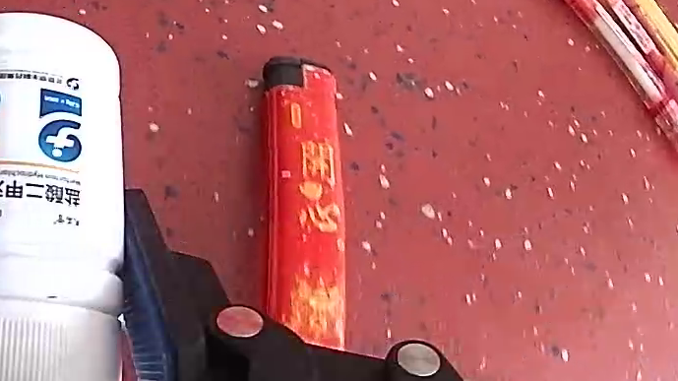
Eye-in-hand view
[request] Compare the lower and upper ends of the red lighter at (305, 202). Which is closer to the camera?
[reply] Lower
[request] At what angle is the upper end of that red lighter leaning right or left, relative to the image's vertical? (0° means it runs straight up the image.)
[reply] 2° left
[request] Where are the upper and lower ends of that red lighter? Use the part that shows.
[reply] (294, 54) and (306, 351)
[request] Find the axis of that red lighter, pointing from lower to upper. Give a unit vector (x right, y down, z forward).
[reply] [-0.10, -0.85, 0.52]
